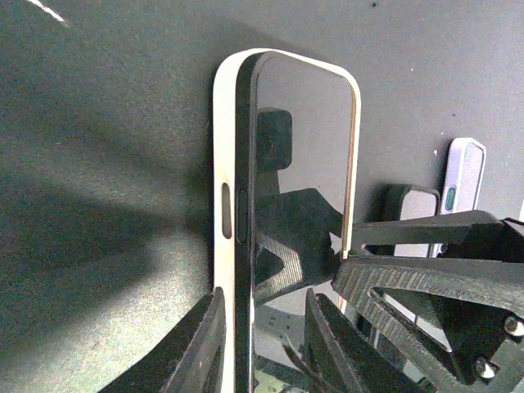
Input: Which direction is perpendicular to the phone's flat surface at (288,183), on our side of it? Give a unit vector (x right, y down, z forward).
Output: x=0.73, y=0.12, z=-0.67
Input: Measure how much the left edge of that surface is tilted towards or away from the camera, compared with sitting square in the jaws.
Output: towards by 48 degrees
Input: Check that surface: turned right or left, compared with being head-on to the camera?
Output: right
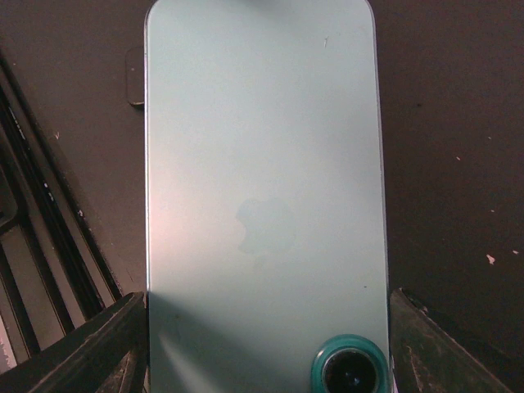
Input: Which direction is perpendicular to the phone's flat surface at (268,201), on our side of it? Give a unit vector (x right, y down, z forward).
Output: x=0.00, y=-0.07, z=-1.00
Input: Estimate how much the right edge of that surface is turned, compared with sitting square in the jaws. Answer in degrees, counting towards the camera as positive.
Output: -1
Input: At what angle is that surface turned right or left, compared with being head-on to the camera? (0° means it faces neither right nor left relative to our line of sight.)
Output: right by 1 degree
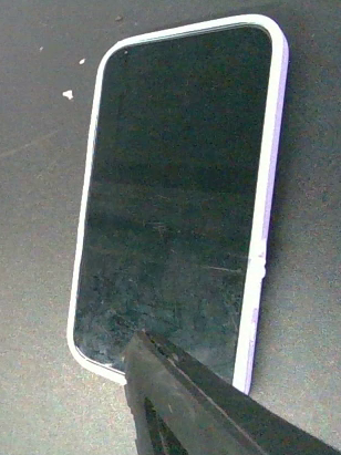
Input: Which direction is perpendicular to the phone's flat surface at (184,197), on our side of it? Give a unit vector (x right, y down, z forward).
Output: x=-0.39, y=-0.03, z=-0.92
